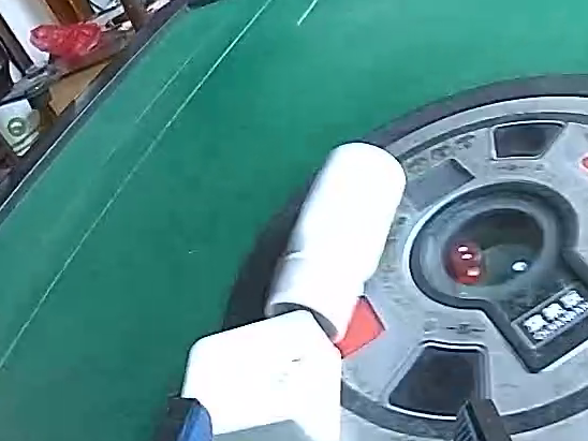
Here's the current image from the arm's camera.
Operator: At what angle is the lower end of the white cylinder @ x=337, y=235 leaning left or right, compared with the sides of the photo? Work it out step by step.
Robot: Ends: lower x=300, y=326; upper x=375, y=145
Result: 23 degrees left.
